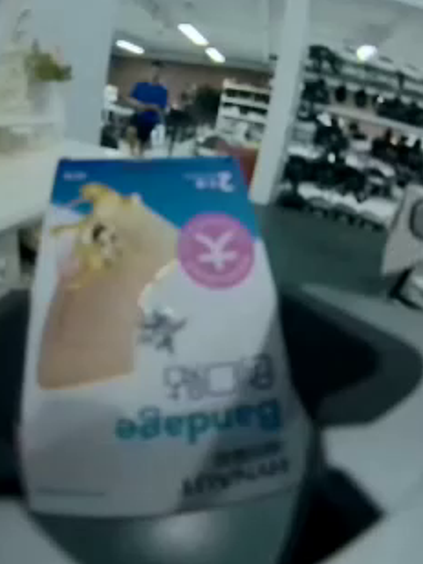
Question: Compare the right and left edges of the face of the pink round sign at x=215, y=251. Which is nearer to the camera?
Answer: Left.

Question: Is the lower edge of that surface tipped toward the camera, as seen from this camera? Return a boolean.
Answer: True

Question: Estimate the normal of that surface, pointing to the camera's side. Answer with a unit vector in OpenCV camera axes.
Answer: x=0.22, y=-0.24, z=-0.95

